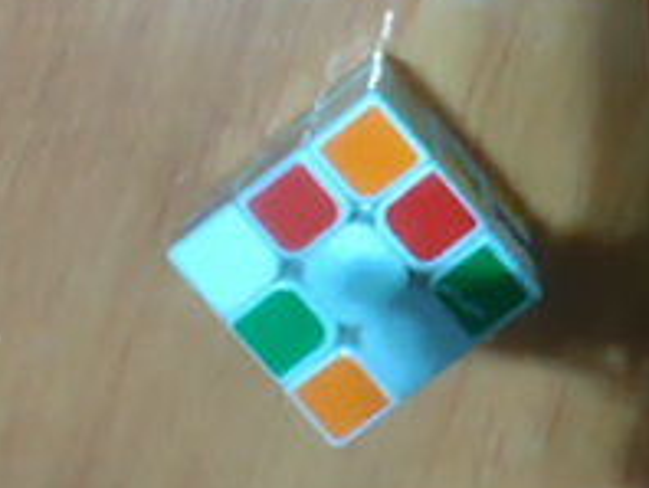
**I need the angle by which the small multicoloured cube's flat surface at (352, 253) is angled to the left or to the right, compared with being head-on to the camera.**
3° left.

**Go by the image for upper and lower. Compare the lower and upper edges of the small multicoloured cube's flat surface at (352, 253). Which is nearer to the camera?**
Upper.

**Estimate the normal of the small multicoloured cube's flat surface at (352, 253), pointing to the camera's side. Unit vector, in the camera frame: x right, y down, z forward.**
[-0.07, 0.25, -0.96]

